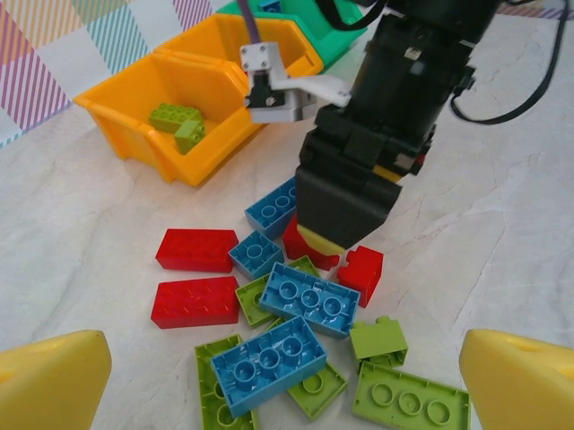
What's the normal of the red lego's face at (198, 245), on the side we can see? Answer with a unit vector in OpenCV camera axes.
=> x=-0.14, y=-0.61, z=-0.78
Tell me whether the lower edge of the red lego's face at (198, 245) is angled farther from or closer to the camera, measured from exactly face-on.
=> Closer to the camera.
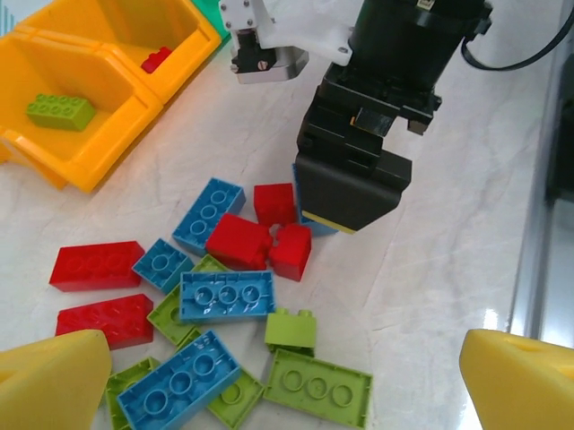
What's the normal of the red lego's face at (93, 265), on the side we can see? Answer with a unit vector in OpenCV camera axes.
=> x=-0.05, y=-0.52, z=-0.86
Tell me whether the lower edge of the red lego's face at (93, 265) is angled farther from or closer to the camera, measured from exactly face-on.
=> Closer to the camera.
